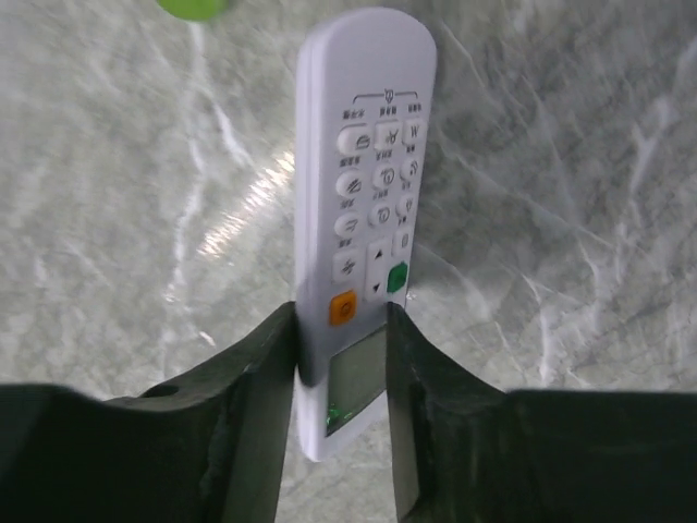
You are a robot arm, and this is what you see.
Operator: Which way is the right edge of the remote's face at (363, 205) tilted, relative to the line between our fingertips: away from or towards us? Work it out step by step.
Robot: Normal (right, down, forward): x=0.67, y=0.35, z=-0.66
Line between the fingertips: x=1.00, y=0.00, z=-0.03
Result: away
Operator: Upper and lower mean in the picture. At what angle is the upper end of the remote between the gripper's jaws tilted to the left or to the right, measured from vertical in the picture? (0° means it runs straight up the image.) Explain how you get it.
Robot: Ends: upper (378, 7); lower (335, 463)
Result: right by 5 deg
